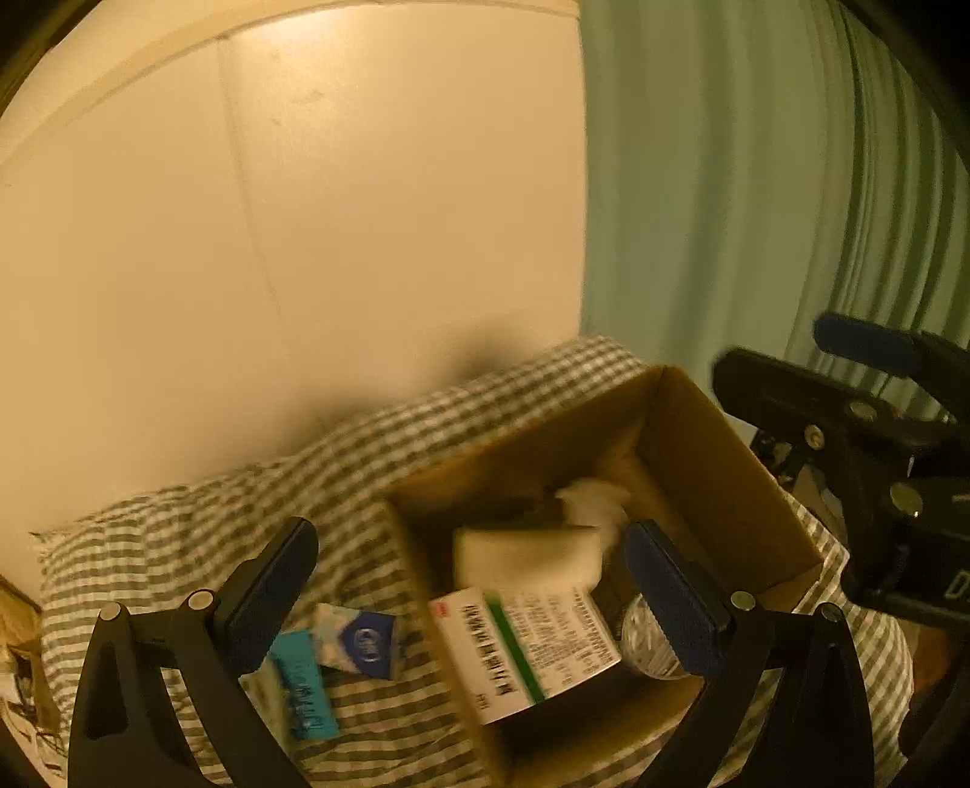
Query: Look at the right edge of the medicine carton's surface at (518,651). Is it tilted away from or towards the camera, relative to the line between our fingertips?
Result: towards
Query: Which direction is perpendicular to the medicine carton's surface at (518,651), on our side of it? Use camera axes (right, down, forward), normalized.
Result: [-0.11, -0.61, -0.78]
